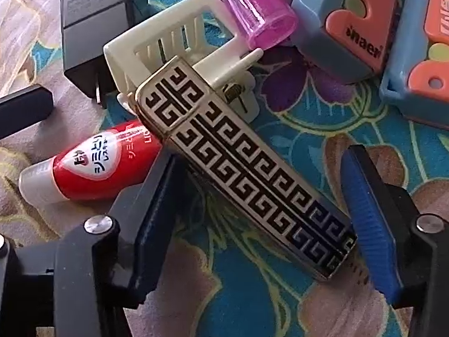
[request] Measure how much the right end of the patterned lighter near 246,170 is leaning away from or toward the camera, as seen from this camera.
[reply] Away from the camera by 6 deg.
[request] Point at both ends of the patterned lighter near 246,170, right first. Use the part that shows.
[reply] 345,259 and 152,74
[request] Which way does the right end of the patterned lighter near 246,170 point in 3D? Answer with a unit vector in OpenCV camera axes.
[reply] x=0.71, y=0.70, z=0.05
